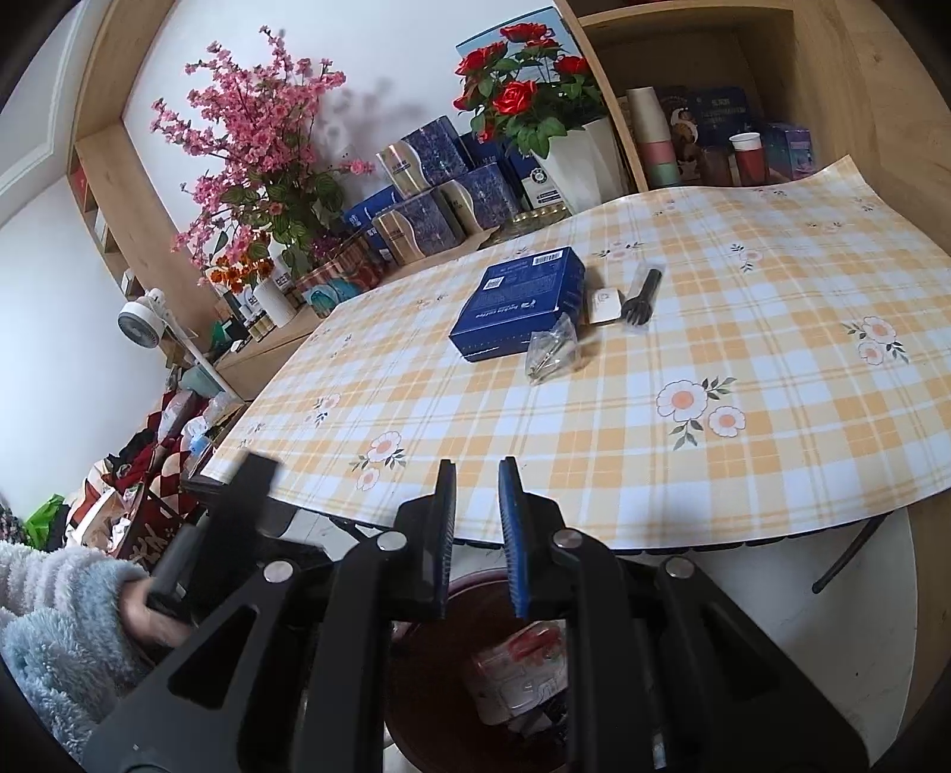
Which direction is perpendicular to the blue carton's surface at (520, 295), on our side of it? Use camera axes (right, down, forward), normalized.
x=-0.44, y=-0.73, z=-0.53

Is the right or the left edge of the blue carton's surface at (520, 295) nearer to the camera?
right

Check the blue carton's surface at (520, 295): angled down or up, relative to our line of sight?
up

